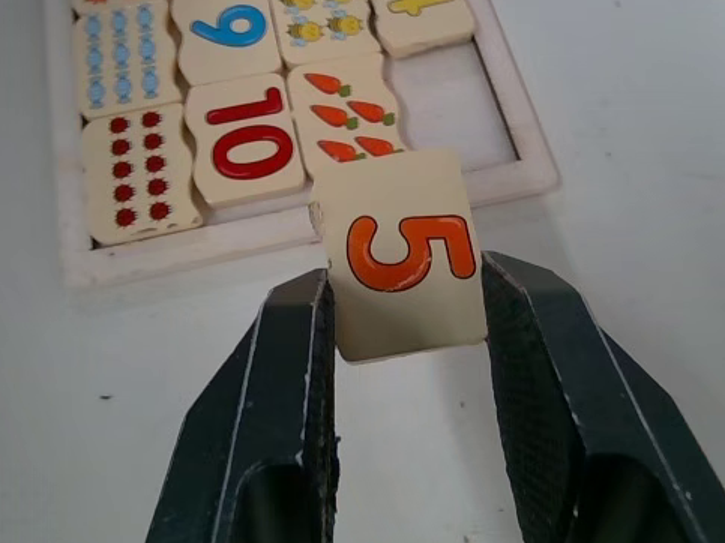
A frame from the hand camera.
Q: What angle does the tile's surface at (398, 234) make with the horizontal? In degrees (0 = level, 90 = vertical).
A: 4°.
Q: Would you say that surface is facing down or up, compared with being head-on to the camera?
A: Up.
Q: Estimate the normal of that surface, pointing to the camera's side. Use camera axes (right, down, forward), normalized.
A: (-0.01, -0.21, -0.98)
